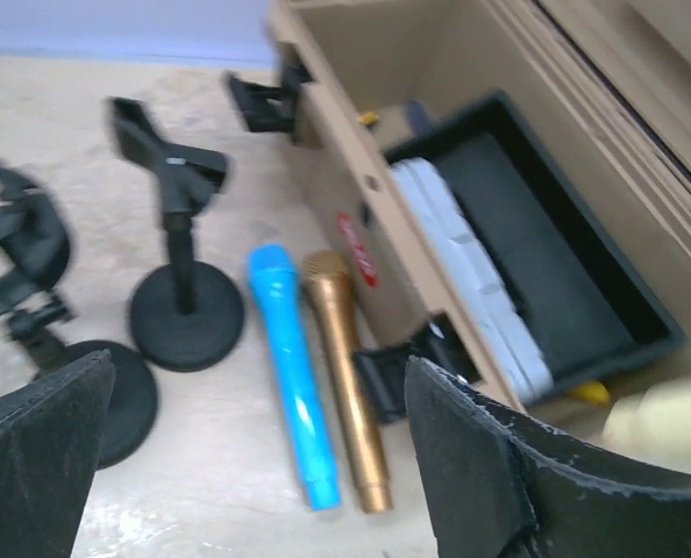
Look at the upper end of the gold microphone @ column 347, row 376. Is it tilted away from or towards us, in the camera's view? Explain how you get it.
Ends: upper column 320, row 251; lower column 376, row 513
Axis, lower to upper (right, down, forward): (-0.21, -0.91, 0.37)
Result: away from us
